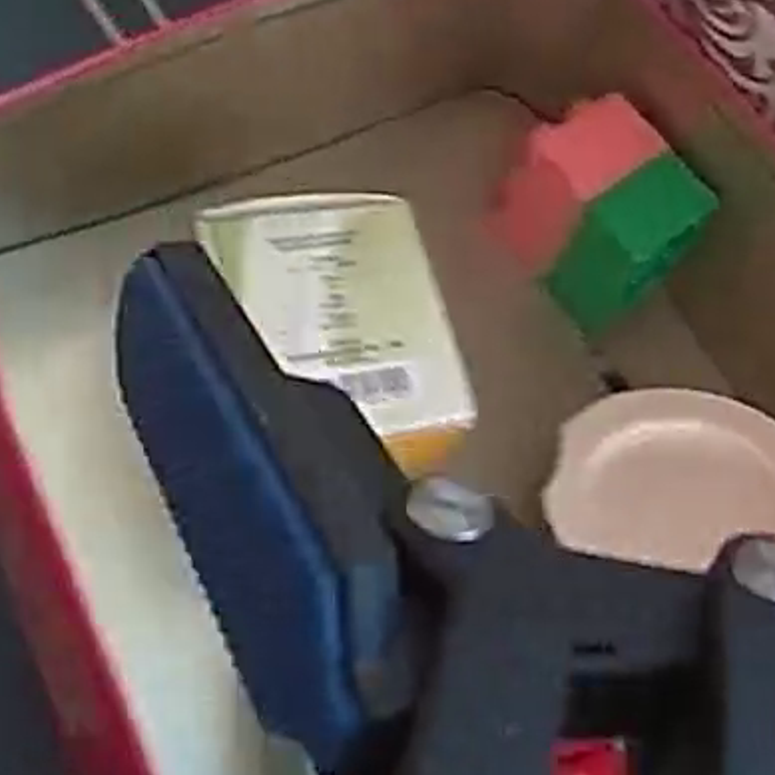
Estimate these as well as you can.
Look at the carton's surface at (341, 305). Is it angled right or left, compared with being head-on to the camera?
right
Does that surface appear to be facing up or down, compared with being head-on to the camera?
up
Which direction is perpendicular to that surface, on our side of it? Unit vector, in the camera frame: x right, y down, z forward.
(0.33, -0.47, -0.82)
